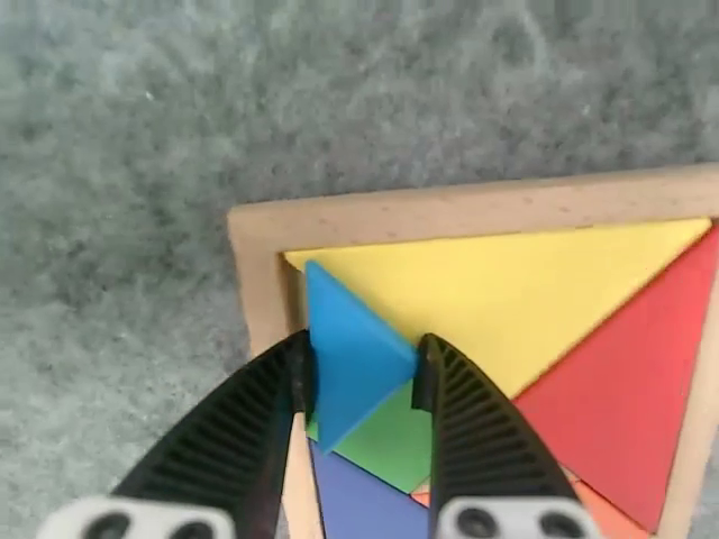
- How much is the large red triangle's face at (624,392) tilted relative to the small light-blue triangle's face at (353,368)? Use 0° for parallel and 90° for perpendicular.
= 8 degrees
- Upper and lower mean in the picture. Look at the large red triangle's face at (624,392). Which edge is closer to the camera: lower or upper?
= Upper
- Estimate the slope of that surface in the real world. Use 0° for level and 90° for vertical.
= 1 degree
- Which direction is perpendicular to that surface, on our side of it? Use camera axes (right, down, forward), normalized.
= [0.00, 0.40, -0.92]
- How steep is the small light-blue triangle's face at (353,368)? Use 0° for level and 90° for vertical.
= 9 degrees
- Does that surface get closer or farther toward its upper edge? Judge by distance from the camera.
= Closer
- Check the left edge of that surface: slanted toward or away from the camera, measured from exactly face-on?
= Away
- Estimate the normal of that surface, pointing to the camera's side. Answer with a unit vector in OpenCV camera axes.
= [-0.12, 0.33, -0.94]
